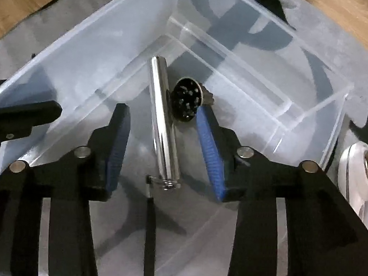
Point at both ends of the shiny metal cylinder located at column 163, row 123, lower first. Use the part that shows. column 170, row 189 and column 156, row 56
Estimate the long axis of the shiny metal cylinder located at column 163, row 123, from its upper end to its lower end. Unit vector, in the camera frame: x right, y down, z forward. (0.13, 0.98, -0.14)
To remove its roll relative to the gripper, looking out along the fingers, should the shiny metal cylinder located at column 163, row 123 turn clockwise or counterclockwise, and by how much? Turn it CW by 8°.
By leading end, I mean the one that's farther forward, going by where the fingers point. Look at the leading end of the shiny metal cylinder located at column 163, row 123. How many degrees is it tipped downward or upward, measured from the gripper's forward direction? Up by 46°.
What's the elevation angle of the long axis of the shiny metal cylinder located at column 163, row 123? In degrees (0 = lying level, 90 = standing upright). 2°.
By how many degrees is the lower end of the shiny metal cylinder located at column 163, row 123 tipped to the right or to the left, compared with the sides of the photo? Right by 6°.
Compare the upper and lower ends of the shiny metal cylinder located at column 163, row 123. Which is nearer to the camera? Lower.
